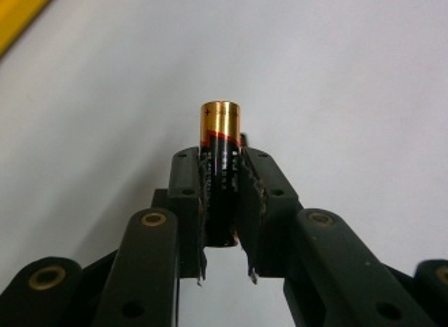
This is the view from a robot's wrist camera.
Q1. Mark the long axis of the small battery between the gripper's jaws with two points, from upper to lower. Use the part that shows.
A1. <219, 101> and <220, 246>

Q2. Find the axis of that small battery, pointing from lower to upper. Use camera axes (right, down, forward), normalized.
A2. (-0.01, -1.00, 0.05)

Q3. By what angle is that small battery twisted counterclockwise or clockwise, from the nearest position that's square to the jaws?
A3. 0°

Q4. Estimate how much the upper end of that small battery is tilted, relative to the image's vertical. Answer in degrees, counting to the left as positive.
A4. 0

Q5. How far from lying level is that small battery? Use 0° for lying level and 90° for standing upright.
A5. 11°

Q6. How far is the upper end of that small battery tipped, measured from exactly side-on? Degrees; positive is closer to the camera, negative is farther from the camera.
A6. -1

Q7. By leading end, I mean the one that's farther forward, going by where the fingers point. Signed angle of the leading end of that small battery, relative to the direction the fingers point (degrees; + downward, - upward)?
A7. -69

